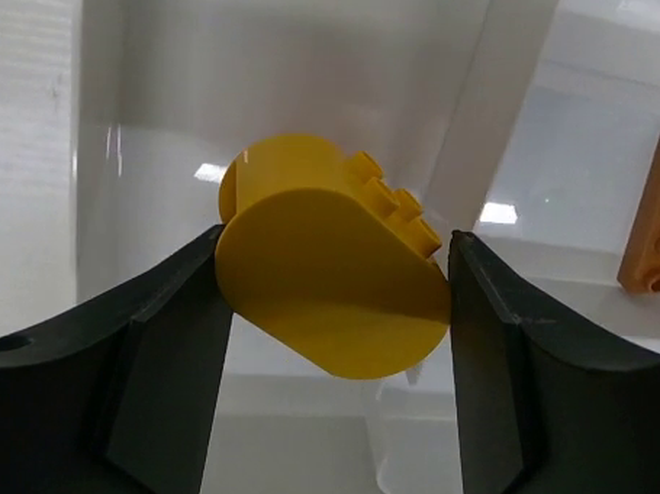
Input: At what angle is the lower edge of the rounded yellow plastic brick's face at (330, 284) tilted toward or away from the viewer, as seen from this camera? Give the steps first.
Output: Normal (right, down, forward): x=0.01, y=0.53, z=-0.85
Result: Away by 35 deg
